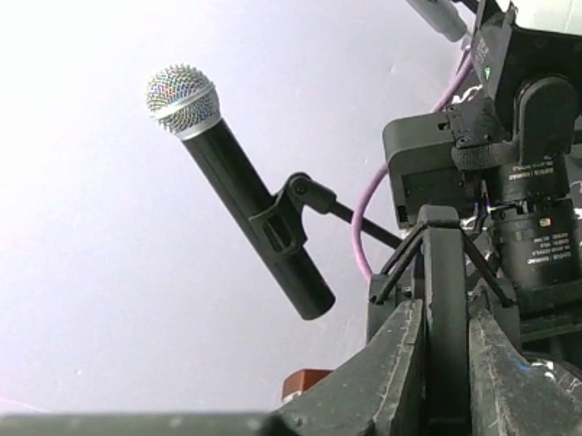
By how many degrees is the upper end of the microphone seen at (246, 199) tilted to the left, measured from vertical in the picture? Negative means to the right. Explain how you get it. Ends: upper (163, 70); lower (321, 315)
Result: 33
